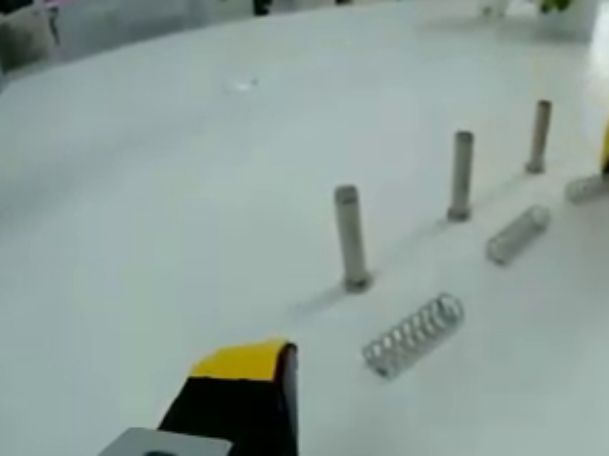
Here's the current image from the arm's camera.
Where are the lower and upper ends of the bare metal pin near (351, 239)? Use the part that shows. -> (359, 291) and (345, 186)
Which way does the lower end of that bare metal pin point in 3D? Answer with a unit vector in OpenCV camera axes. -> [0.15, 0.80, 0.59]
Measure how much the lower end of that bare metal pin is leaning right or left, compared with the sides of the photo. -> right by 8°
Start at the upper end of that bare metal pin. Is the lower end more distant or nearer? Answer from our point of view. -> more distant
